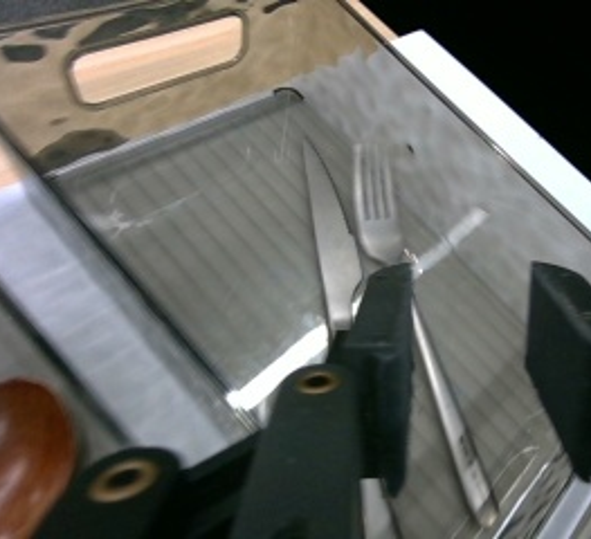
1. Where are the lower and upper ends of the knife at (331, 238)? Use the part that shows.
(349, 332) and (312, 141)
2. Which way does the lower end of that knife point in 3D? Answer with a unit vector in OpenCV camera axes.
[0.13, 0.86, -0.49]
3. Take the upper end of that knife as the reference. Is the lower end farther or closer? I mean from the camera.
Closer.
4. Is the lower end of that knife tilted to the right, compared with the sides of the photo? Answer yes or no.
Yes.
